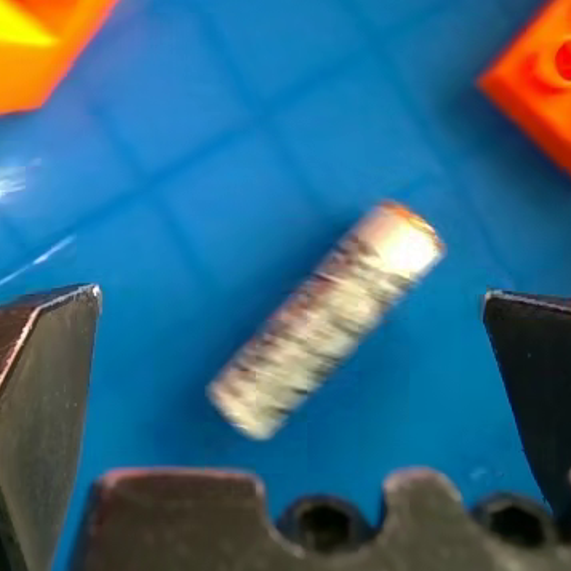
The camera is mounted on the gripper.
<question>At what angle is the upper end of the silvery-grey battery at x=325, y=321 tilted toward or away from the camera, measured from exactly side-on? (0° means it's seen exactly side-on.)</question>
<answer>3 deg away</answer>
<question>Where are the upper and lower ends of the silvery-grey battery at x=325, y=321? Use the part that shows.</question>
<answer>x=422, y=219 and x=229, y=421</answer>
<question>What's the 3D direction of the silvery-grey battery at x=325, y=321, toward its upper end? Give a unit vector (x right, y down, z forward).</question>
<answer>[0.69, -0.72, 0.04]</answer>
